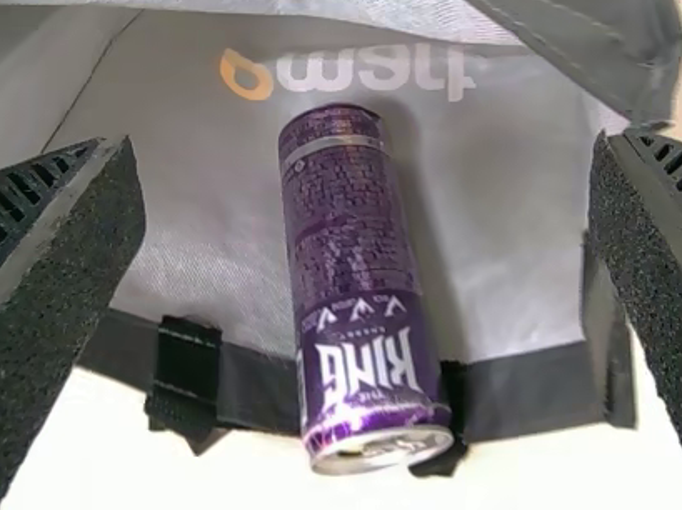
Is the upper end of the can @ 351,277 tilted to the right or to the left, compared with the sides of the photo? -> to the left
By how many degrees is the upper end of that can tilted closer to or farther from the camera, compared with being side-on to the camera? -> 30° farther from the camera
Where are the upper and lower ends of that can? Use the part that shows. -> 327,105 and 380,470
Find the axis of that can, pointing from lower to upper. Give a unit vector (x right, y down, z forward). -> (-0.13, -0.86, 0.49)
